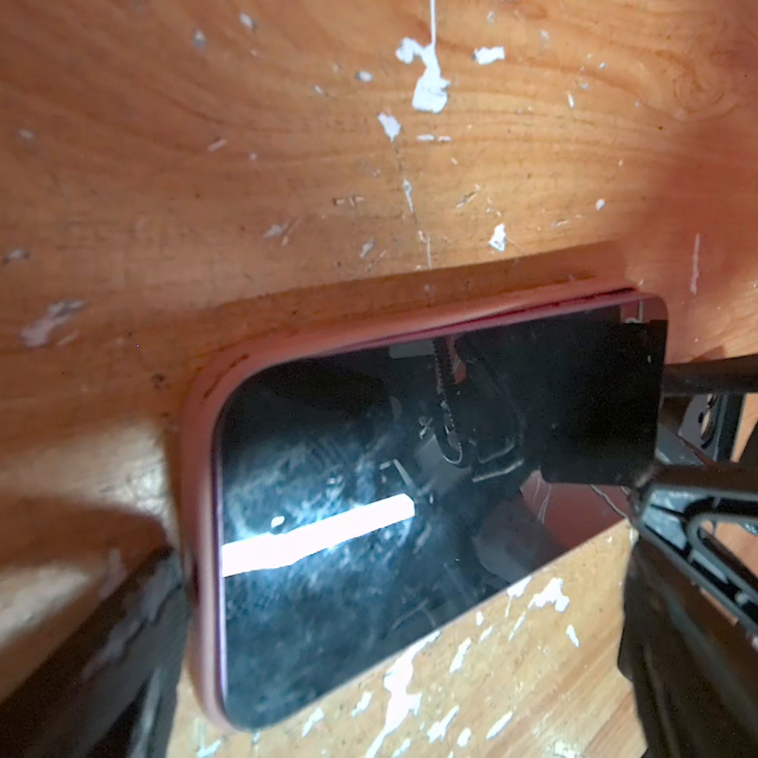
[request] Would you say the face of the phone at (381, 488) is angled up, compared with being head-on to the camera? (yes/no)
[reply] No.
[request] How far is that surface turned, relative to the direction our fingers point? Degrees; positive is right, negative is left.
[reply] 37
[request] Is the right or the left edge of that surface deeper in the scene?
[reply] The right edge.
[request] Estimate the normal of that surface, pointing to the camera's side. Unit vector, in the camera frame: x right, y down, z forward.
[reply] [0.57, 0.31, -0.76]
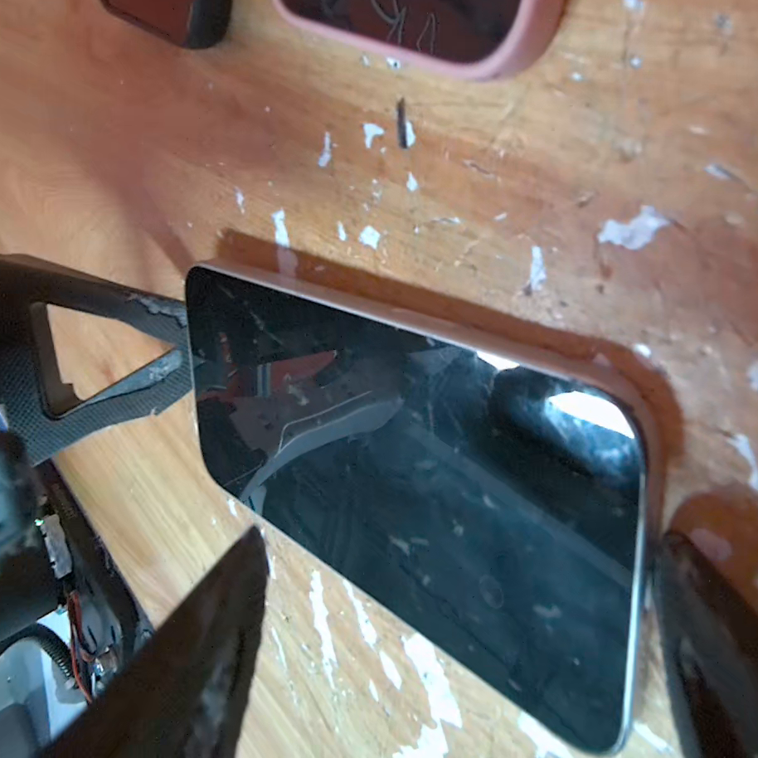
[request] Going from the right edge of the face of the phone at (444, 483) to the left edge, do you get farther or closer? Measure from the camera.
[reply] Farther.
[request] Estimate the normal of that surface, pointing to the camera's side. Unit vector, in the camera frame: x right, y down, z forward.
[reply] [-0.71, 0.31, -0.64]
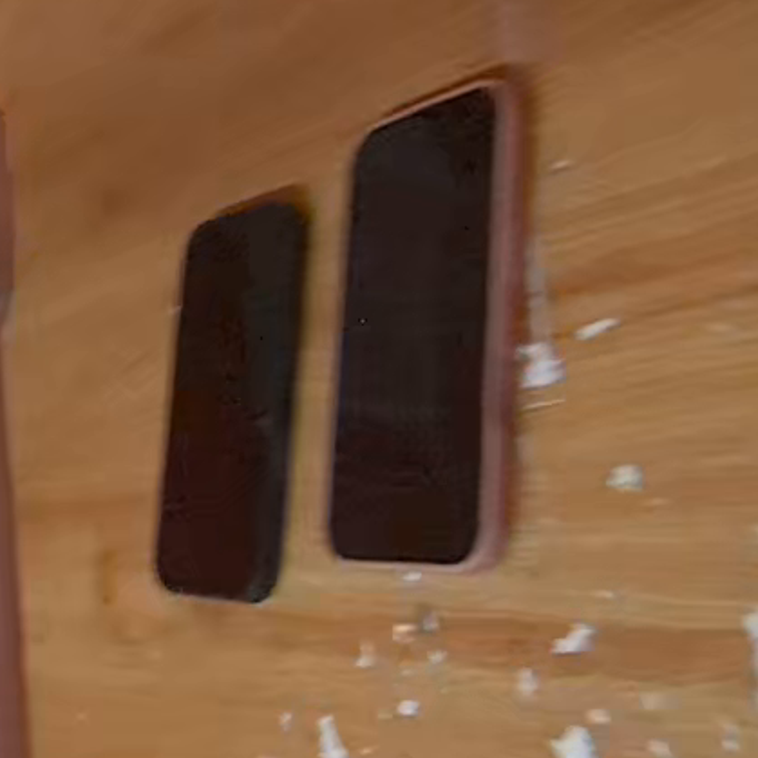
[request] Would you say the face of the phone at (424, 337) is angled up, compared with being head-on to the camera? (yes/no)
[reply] Yes.
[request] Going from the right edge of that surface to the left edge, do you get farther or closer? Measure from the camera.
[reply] Farther.
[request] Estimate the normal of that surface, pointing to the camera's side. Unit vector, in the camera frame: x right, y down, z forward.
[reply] [-0.73, -0.18, -0.65]
